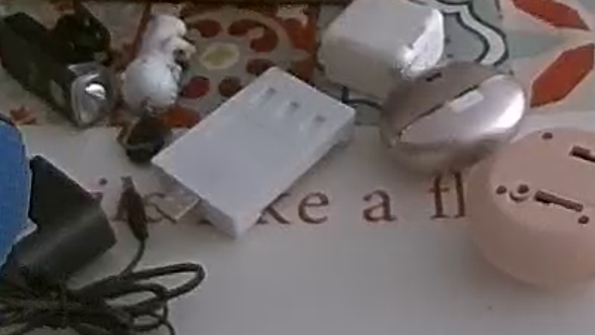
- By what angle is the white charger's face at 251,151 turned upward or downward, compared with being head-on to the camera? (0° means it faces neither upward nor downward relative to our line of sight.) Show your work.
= Normal (right, down, forward): x=-0.07, y=-0.66, z=-0.75
Result: upward by 42 deg
